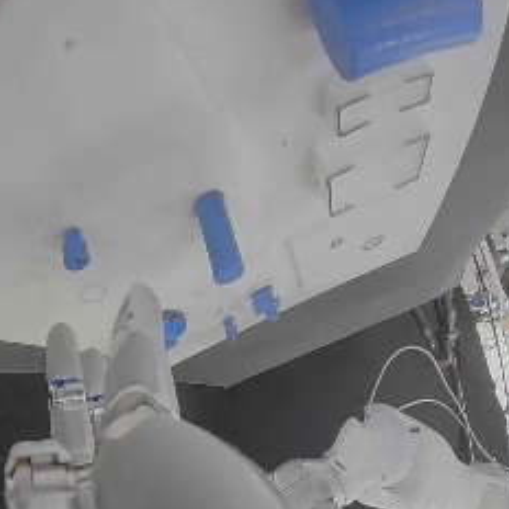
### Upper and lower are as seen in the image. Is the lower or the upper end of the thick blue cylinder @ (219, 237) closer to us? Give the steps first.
Ends: upper (206, 193); lower (232, 281)
Axis, lower to upper (right, down, forward): [-0.33, -0.85, 0.40]
Result: lower

